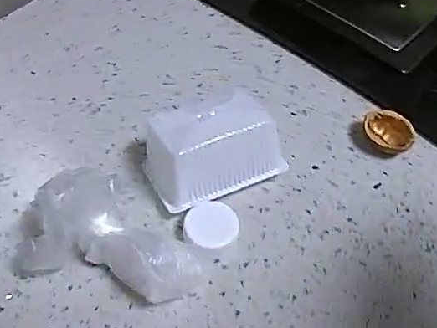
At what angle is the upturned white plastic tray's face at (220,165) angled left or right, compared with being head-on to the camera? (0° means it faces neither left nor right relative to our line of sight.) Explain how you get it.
Normal (right, down, forward): (0.45, 0.44, -0.78)
Result: 30 deg right
